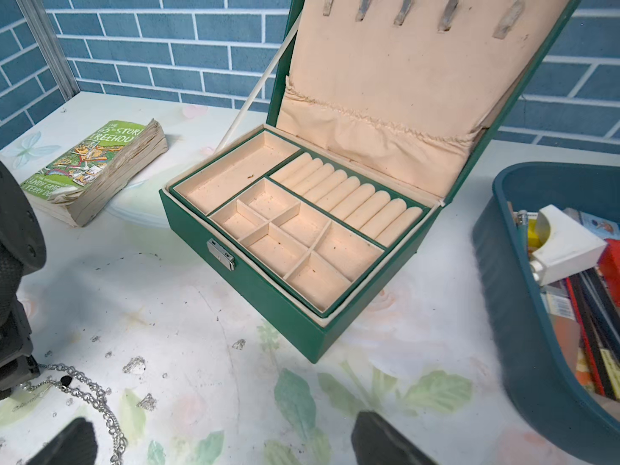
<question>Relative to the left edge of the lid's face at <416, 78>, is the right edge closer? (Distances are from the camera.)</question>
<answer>yes</answer>
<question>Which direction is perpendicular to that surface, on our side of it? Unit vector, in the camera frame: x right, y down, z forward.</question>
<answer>[-0.49, 0.20, -0.85]</answer>
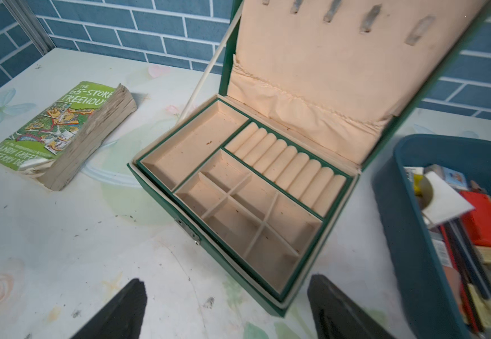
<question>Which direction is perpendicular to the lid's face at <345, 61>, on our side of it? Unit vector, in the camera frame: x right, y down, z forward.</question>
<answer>[-0.49, 0.35, -0.79]</answer>
